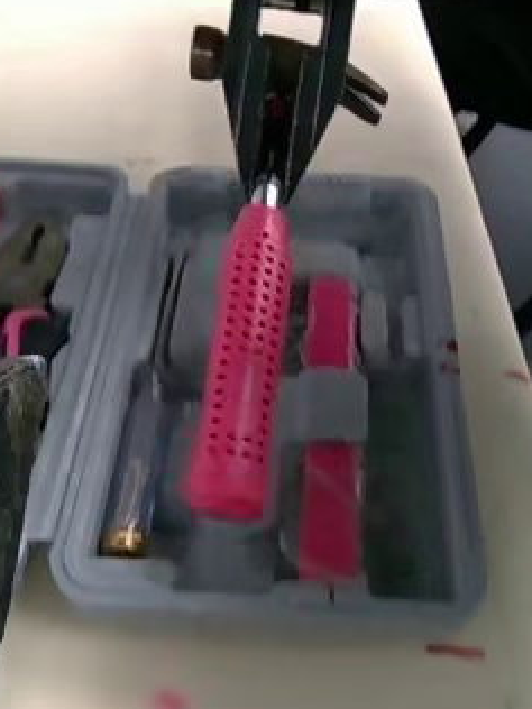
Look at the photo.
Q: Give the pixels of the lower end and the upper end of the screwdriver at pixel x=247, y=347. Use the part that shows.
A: x=226, y=521 and x=268, y=177
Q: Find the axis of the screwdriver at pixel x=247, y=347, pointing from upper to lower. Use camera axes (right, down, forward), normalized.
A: (-0.08, 0.81, -0.59)
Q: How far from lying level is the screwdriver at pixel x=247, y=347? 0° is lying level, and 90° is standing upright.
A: 3 deg.
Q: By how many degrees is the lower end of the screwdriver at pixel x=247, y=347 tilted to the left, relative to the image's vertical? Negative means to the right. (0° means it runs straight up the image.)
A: 7
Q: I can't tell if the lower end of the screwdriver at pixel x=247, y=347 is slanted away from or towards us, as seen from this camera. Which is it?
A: Towards us.
